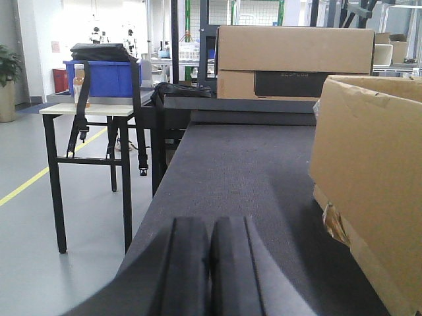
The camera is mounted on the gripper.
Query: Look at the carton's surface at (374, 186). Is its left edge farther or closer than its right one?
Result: Farther
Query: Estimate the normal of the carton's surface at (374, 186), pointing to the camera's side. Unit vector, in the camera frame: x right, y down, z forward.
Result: x=-1.00, y=-0.02, z=-0.01
